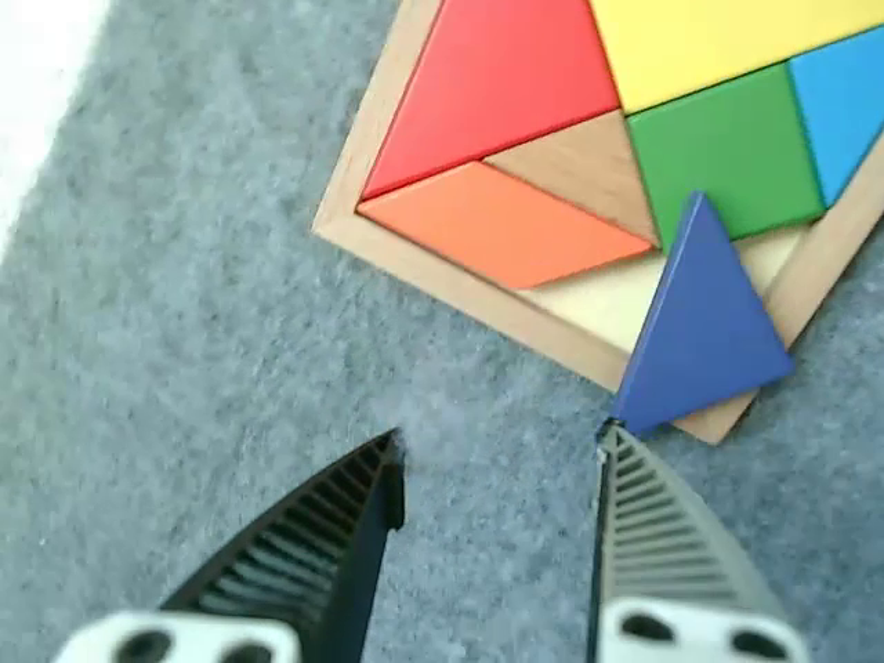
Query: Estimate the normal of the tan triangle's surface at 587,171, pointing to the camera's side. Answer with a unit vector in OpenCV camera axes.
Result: [-0.24, 0.24, -0.94]
